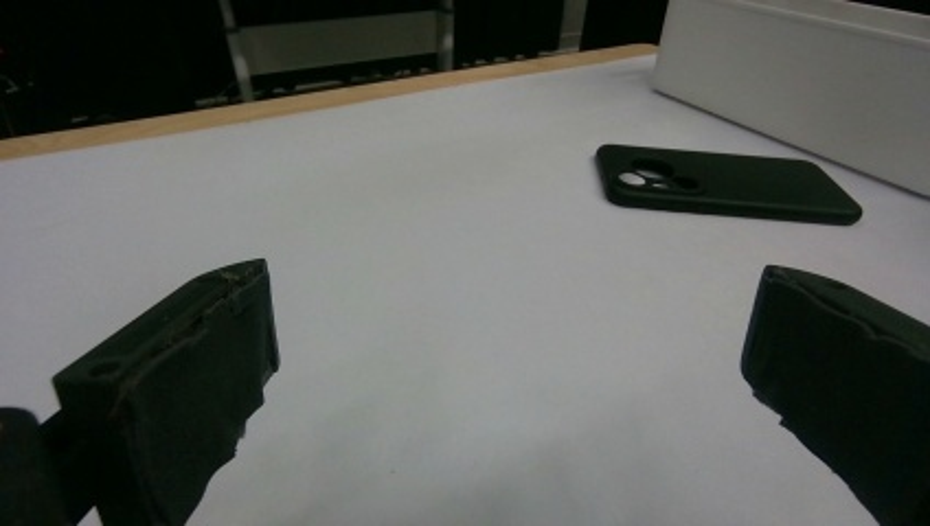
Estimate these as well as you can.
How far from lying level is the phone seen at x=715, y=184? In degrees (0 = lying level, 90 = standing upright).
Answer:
0°
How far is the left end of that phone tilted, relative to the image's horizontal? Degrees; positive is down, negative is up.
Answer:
-6
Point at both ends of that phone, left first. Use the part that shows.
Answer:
x=594, y=171 and x=866, y=198
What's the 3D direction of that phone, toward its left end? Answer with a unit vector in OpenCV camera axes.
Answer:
[-0.99, -0.11, 0.05]
